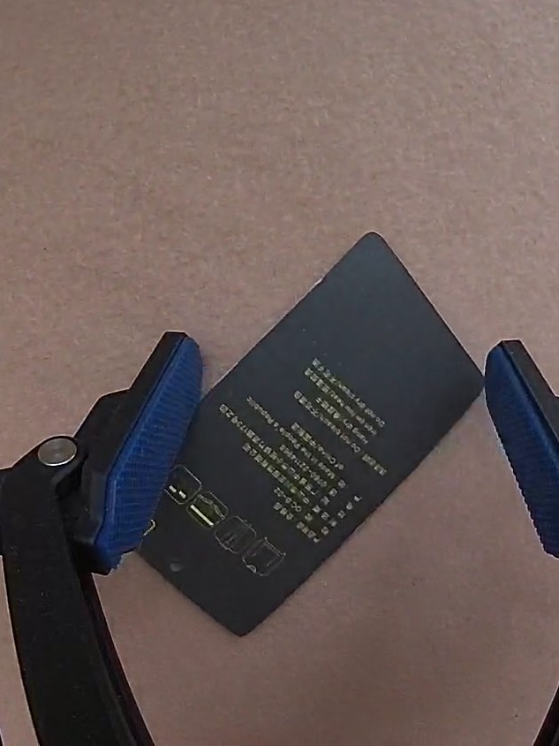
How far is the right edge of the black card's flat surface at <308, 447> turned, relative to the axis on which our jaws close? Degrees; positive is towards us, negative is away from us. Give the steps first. Normal (right, down, forward): [0.06, 0.05, -1.00]
Line between the fingertips: [0.99, 0.02, -0.10]
Result: -9
